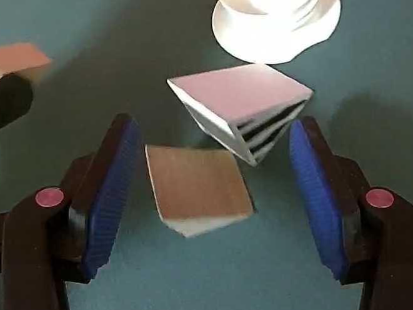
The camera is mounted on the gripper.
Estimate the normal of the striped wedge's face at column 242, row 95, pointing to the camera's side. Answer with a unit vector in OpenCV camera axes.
x=0.12, y=-0.77, z=-0.63
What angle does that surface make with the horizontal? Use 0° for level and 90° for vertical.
36 degrees
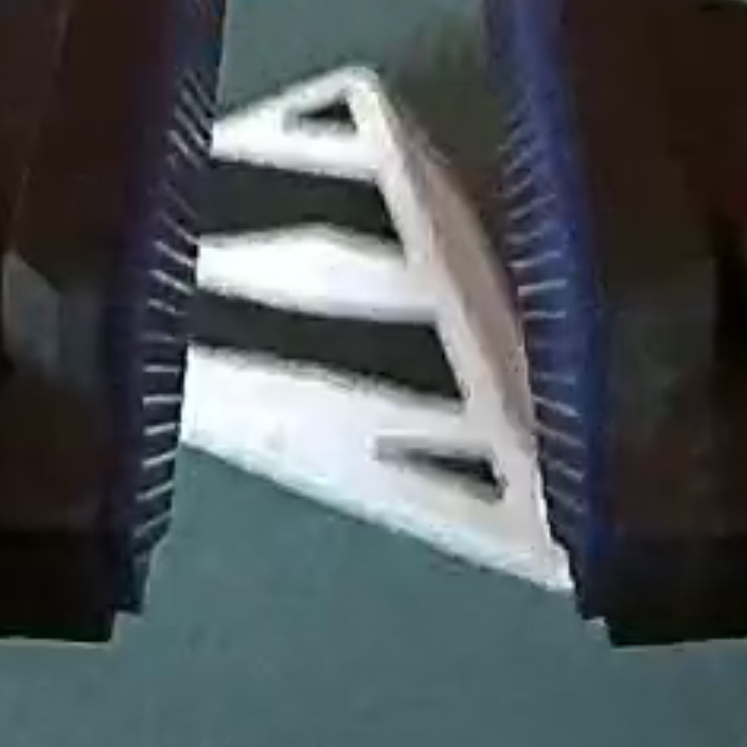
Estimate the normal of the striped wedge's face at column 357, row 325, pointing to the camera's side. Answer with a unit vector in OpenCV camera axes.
x=-0.22, y=-0.13, z=-0.97
